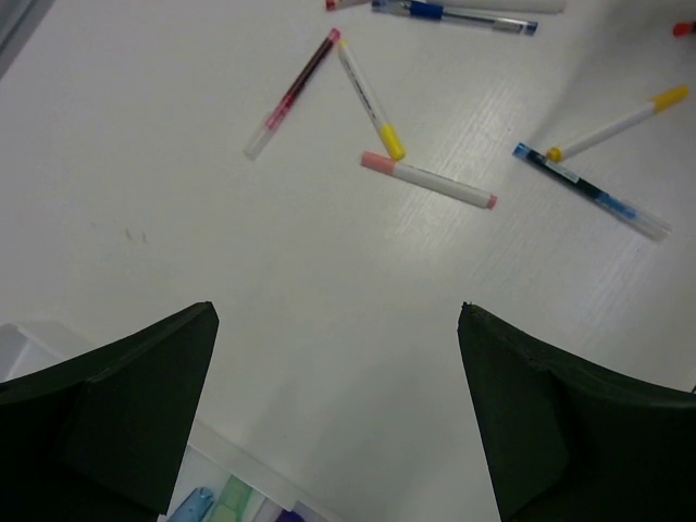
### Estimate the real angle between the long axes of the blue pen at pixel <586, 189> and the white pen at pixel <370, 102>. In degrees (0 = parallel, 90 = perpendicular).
31°

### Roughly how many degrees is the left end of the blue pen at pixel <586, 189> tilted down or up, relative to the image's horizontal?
31° up

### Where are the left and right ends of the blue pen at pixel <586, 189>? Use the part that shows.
<516, 147> and <666, 235>

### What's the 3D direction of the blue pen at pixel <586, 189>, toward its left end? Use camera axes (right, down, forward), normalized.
[-0.84, -0.54, 0.11]

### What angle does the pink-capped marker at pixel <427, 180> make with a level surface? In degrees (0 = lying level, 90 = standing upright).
0°

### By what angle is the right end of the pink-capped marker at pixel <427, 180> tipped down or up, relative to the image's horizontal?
19° down

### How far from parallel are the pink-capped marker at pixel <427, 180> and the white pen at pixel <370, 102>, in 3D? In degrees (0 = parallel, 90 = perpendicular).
42°

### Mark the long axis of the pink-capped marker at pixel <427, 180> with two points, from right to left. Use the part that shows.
<495, 204> and <361, 157>

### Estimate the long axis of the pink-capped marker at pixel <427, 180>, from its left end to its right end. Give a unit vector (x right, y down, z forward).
[0.92, 0.36, -0.15]

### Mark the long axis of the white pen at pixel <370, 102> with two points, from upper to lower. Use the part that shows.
<337, 41> and <400, 158>

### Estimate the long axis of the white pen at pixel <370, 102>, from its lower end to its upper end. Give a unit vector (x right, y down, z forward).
[-0.43, -0.89, 0.16]

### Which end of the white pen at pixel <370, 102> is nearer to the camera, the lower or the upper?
The lower end

